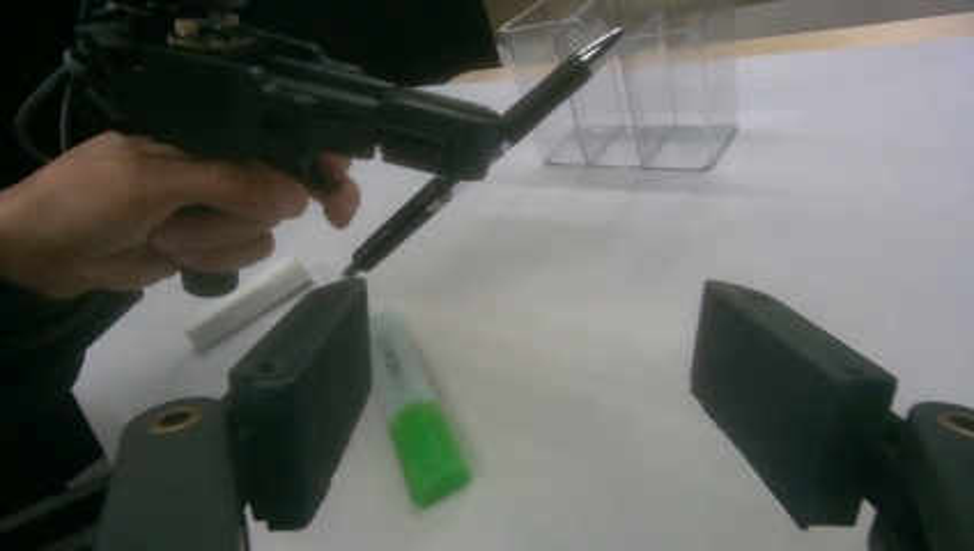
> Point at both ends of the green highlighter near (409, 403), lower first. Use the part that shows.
(443, 498) and (378, 313)
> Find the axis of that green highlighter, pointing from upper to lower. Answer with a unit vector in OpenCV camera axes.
(0.36, 0.47, -0.80)
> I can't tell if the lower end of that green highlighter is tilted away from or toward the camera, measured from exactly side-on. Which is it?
Toward
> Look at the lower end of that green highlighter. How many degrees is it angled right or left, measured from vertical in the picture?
19 deg right
